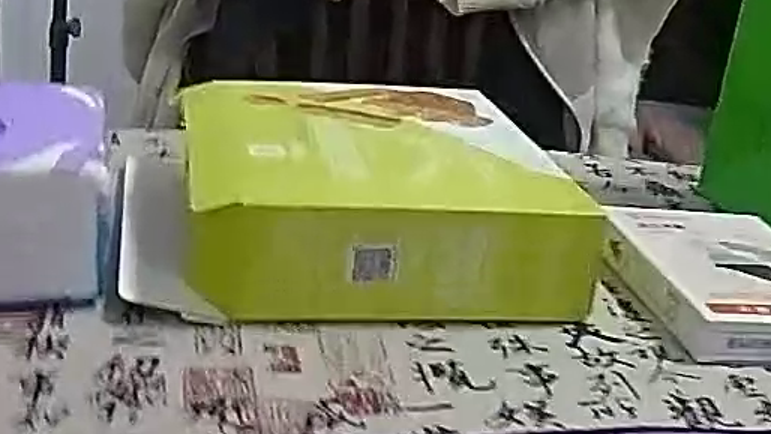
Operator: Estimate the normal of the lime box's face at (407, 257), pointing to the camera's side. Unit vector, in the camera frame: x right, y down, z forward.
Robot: x=0.18, y=0.35, z=-0.92
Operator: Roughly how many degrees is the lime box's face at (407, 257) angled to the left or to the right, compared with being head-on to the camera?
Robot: to the right by 12 degrees
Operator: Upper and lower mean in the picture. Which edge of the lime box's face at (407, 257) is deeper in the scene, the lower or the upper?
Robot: the lower edge
